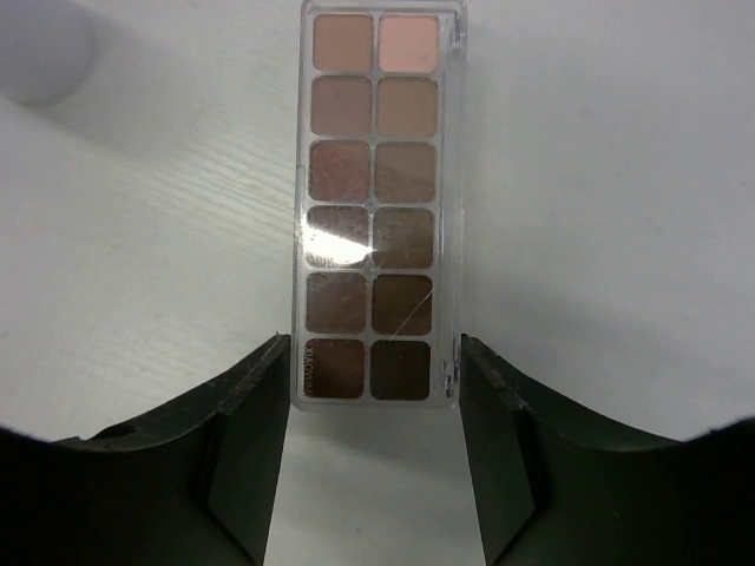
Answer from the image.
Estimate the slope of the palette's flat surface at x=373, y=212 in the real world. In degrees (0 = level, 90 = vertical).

1°

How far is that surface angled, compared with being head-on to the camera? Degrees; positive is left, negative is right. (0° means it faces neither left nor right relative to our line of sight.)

-2

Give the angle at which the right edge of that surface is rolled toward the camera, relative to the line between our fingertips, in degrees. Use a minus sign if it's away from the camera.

-3

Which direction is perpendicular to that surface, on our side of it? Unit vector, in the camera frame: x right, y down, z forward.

x=0.05, y=0.04, z=-1.00

